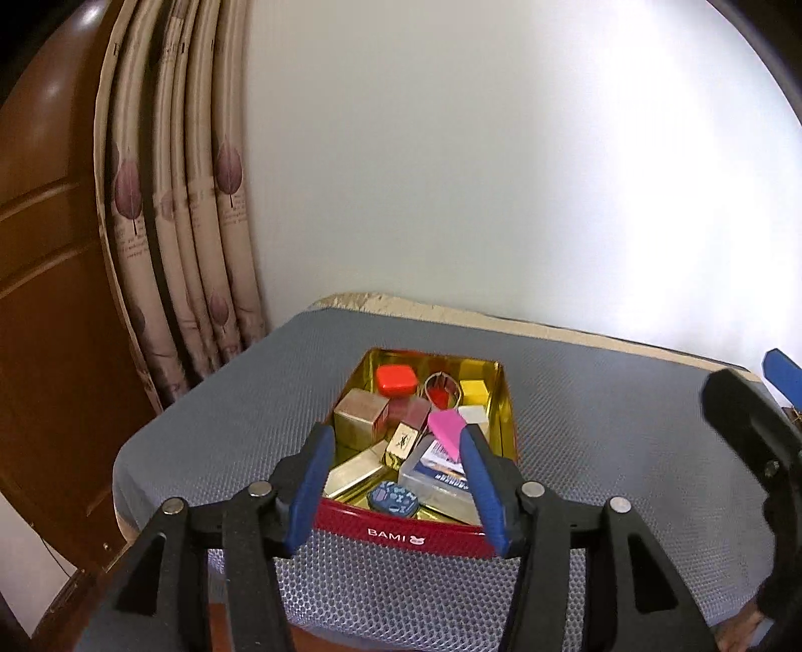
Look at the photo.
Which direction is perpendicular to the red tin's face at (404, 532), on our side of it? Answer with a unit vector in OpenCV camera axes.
(-0.21, 0.42, -0.88)
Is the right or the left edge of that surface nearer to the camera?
The right edge.
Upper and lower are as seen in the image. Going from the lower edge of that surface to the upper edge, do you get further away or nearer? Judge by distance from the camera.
Nearer.
